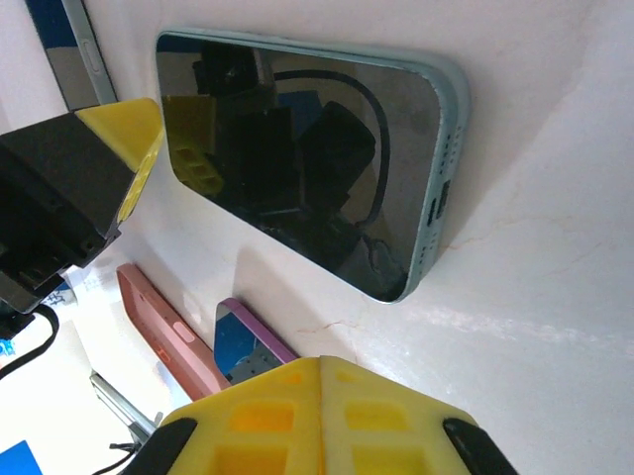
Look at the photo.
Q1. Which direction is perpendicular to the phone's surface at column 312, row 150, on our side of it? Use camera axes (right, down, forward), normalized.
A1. [-0.68, 0.32, -0.66]

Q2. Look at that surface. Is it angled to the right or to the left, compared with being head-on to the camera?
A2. left

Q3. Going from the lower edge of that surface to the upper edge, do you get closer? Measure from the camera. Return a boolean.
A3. true

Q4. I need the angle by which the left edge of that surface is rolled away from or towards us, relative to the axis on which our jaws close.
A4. 42 degrees away

